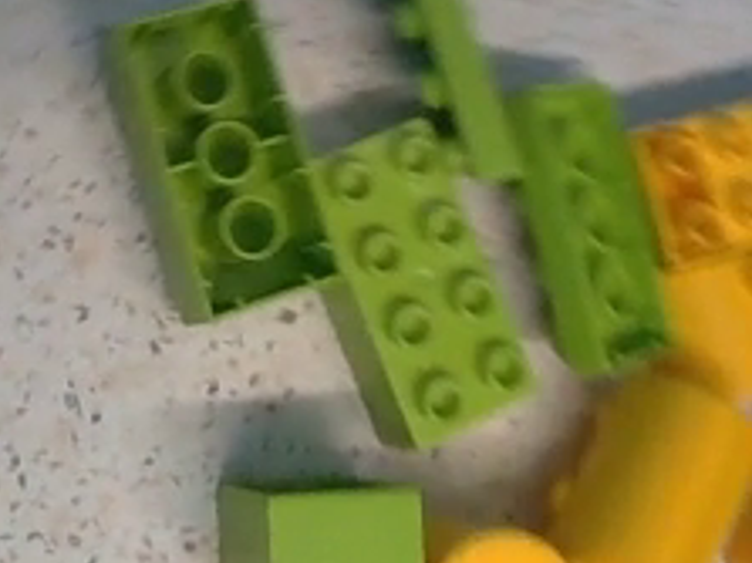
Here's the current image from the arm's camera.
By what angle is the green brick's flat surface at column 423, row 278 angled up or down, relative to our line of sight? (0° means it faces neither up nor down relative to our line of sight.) 5° up
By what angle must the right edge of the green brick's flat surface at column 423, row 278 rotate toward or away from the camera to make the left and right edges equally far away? Turn it 26° toward the camera
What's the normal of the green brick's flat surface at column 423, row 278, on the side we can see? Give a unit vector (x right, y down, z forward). (0.40, -0.07, -0.91)
